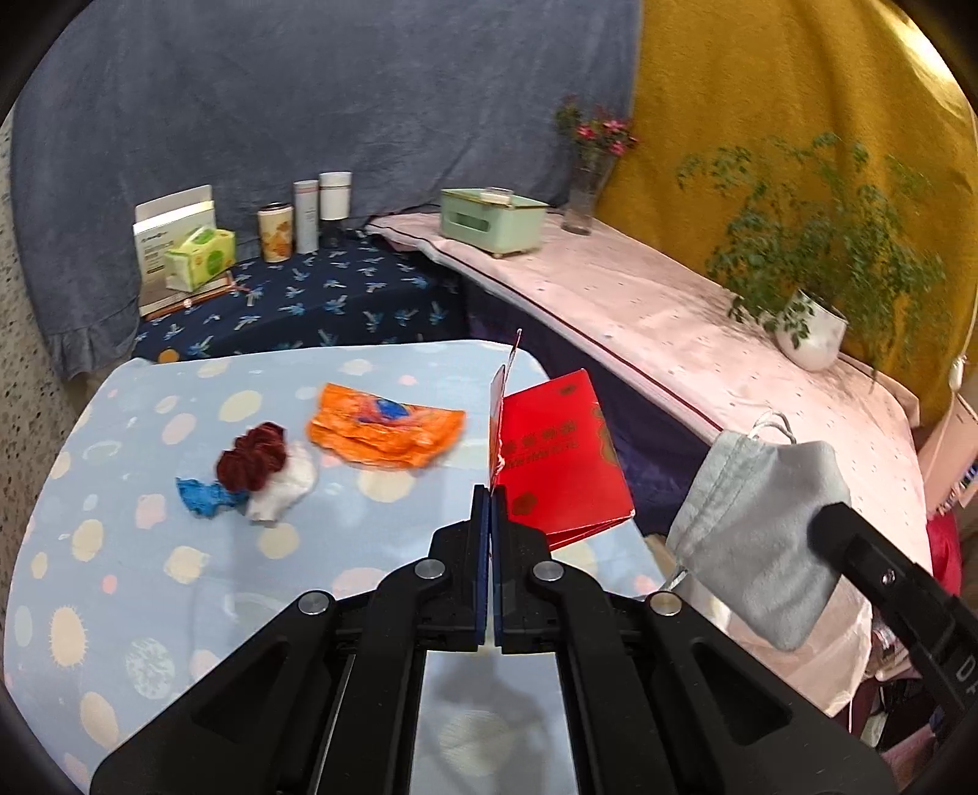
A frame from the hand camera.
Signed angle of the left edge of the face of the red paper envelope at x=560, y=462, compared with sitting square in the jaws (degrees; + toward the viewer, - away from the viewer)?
-22
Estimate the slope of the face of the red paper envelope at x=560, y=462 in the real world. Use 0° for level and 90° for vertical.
29 degrees
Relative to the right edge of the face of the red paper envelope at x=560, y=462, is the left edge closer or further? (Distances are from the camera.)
further
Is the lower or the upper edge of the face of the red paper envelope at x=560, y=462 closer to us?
lower
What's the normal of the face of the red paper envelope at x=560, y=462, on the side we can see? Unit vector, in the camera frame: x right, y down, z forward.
(-0.36, -0.67, -0.65)
